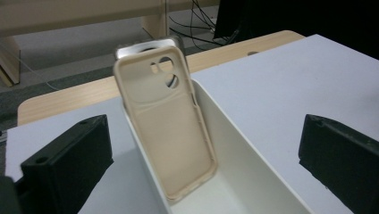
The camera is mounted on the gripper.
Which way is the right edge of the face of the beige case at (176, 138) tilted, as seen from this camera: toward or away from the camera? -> Away
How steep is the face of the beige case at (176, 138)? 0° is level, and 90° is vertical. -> 48°
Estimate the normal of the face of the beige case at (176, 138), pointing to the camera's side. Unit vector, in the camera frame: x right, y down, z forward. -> [0.42, -0.02, -0.91]
